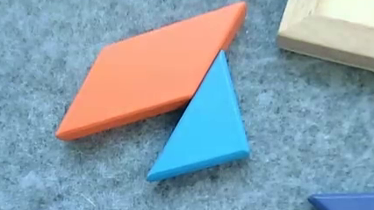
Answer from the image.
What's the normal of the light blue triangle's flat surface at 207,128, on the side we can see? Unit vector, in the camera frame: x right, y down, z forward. [-0.18, -0.30, -0.94]
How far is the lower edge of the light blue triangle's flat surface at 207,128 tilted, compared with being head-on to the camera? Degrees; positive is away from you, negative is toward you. -15
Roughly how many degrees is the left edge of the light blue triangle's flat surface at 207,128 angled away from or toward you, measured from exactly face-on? 8 degrees away from me
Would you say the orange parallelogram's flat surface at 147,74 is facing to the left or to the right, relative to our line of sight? to the left
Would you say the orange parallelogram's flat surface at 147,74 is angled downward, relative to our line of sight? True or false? false
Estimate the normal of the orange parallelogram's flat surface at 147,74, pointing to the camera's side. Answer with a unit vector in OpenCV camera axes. [-0.17, -0.31, -0.94]
